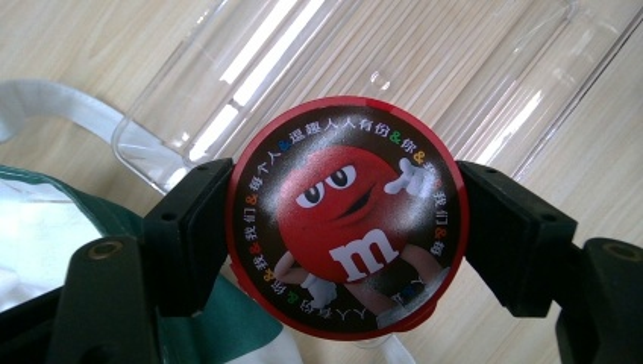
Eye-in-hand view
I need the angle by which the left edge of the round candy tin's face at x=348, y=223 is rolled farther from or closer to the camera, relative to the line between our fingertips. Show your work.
Normal (right, down, forward): [-0.03, 0.00, -1.00]
Line between the fingertips: [1.00, 0.00, 0.00]
Result: Farther by 2°.

